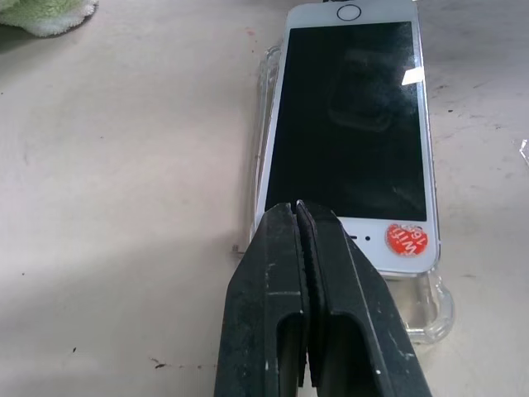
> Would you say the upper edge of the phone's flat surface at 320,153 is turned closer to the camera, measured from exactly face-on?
Nope
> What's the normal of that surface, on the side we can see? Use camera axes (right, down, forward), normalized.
x=-0.21, y=-0.46, z=-0.86
